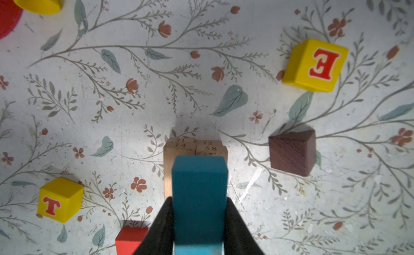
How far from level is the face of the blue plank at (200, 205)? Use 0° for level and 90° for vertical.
3°

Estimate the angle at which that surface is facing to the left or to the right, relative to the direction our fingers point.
1° left

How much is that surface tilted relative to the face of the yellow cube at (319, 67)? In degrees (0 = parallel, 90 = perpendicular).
3°

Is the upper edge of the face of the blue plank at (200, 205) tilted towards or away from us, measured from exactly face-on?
towards

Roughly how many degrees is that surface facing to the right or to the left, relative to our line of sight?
0°

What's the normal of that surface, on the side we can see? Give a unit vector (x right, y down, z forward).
x=0.04, y=0.23, z=-0.97

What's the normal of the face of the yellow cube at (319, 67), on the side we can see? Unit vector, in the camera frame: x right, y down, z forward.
x=-0.02, y=0.23, z=-0.97

